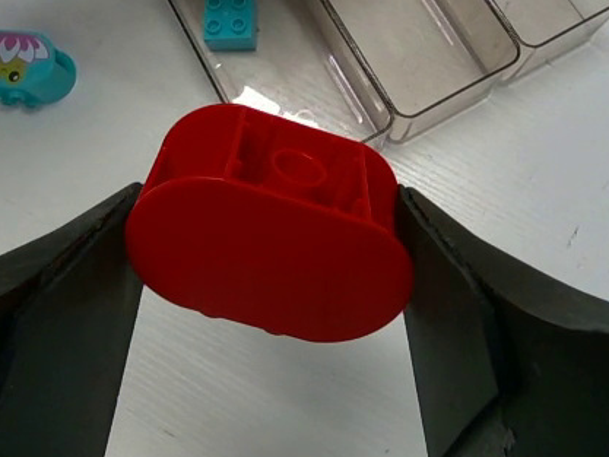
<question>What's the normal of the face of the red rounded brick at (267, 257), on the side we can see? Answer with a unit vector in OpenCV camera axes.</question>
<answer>(-0.06, 0.66, -0.75)</answer>
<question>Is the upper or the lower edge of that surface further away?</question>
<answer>The lower edge.</answer>
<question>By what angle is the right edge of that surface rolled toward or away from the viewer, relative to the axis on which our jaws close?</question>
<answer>Toward the viewer by 3 degrees.</answer>
